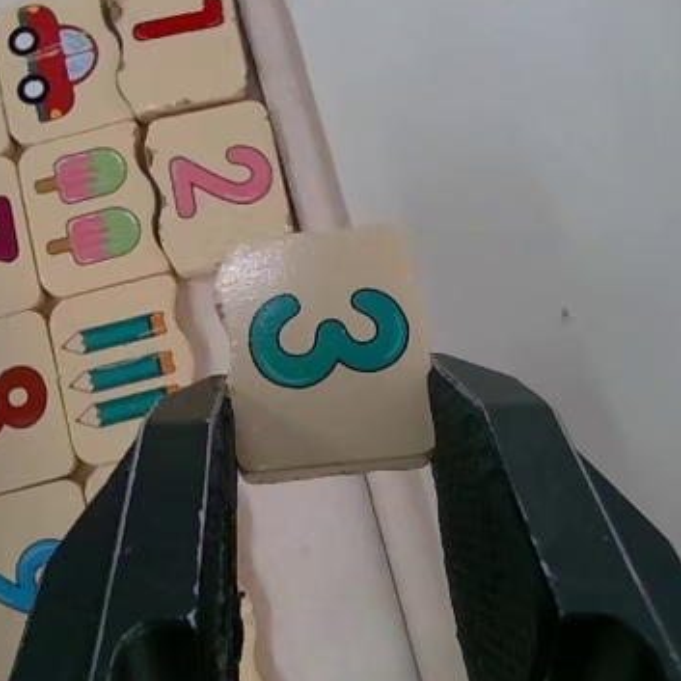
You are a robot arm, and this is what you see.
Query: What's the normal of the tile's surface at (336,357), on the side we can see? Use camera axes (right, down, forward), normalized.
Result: (0.02, -0.32, -0.95)
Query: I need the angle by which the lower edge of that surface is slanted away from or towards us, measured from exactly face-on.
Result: towards us by 17 degrees
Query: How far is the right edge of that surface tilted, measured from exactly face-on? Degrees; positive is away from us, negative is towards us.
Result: 1
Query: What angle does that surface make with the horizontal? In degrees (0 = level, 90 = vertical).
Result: 10 degrees
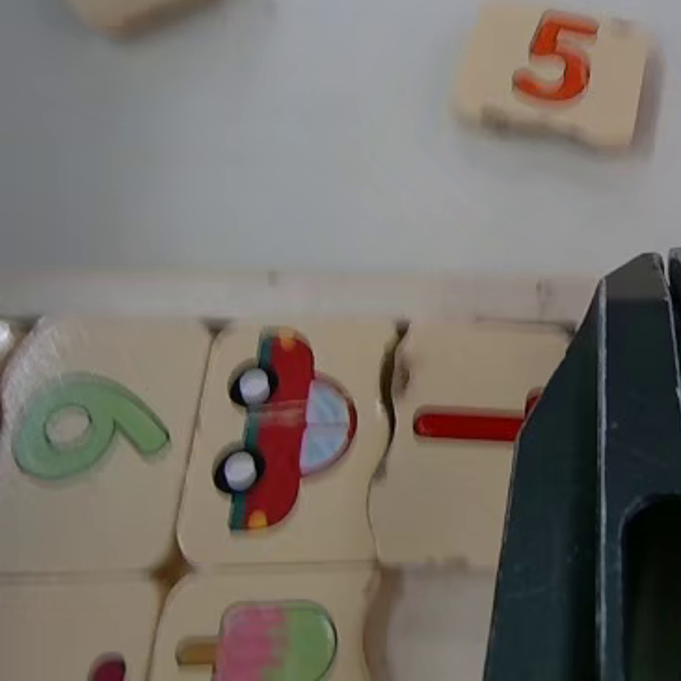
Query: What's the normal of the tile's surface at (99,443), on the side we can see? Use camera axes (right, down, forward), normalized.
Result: (-0.21, -0.32, -0.92)
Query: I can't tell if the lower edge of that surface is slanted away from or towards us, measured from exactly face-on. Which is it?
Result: towards us
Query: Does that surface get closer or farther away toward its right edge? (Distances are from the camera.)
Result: closer
